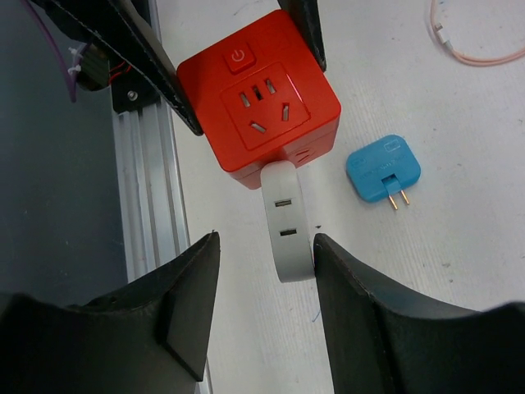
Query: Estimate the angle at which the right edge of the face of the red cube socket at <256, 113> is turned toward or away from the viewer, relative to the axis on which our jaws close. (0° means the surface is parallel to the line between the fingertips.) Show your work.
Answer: Normal (right, down, forward): (-0.15, -0.12, -0.98)
Line between the fingertips: (1.00, 0.00, -0.02)
Result: toward the viewer by 7°
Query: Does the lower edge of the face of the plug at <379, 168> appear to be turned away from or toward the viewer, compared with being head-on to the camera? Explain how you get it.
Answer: Normal (right, down, forward): (-0.28, -0.17, -0.95)
Result: toward the viewer
